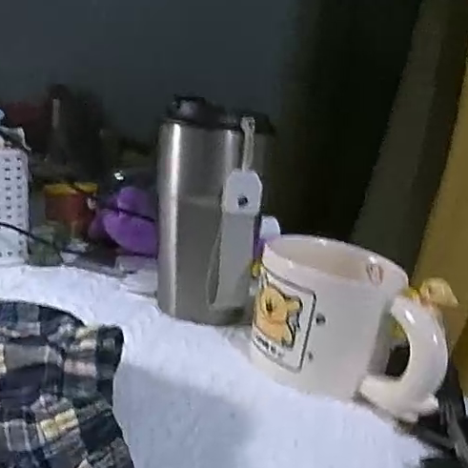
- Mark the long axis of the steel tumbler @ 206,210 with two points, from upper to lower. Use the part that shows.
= 209,97 and 199,324
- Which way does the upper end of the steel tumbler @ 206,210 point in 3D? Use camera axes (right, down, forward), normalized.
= (0.08, -0.97, -0.23)
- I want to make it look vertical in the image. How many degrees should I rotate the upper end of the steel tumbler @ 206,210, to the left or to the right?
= turn it to the left by 2 degrees
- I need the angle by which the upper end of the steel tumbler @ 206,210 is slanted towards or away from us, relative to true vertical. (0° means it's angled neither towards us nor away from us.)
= away from us by 2 degrees
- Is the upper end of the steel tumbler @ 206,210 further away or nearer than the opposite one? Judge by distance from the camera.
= nearer
